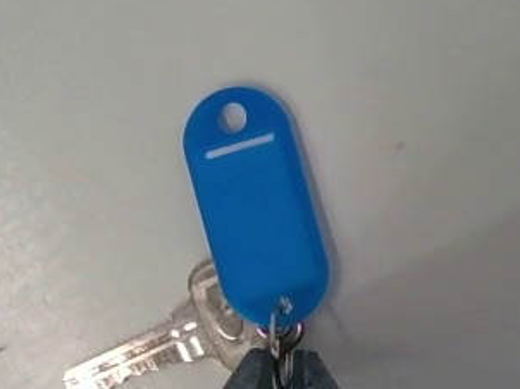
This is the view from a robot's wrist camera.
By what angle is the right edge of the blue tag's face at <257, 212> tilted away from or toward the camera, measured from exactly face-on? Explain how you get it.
Normal (right, down, forward): [-0.16, -0.07, -0.98]
Result: toward by 10°

